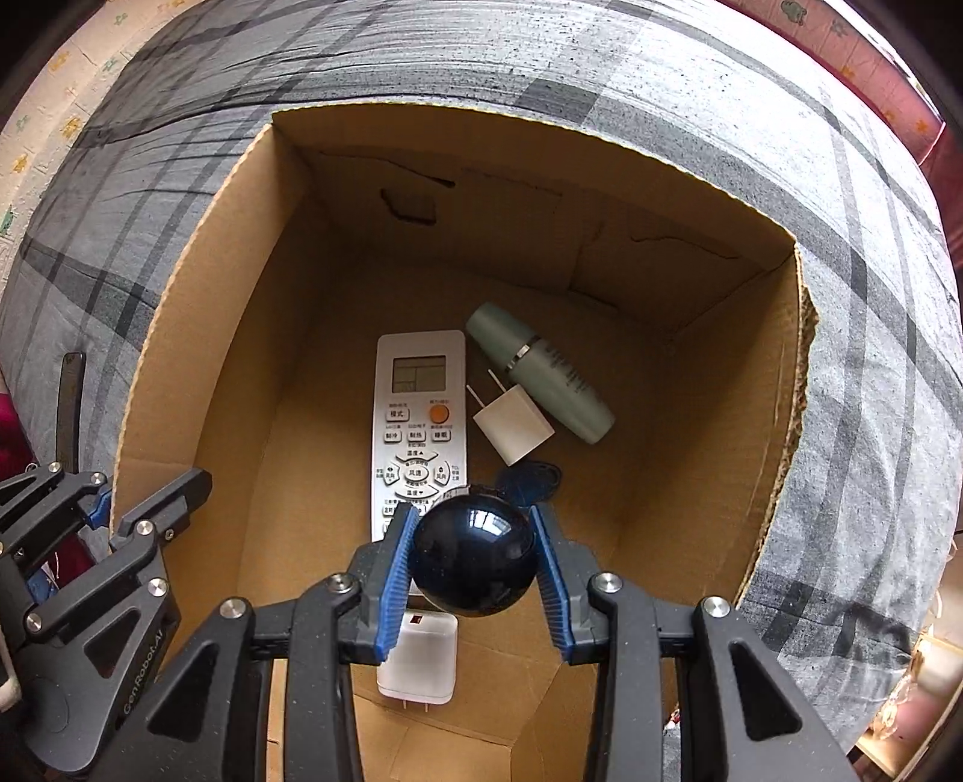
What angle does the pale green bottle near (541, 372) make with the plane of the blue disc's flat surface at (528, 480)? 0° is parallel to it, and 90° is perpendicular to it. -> 0 degrees.
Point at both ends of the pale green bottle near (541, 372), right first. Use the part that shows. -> (606, 433) and (473, 312)
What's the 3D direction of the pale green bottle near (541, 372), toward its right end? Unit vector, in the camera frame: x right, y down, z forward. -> [0.73, 0.67, -0.12]
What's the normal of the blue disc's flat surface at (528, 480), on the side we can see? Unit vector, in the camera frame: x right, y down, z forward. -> [-0.03, -0.14, -0.99]
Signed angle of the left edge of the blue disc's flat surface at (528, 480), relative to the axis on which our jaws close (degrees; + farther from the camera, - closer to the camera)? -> 3
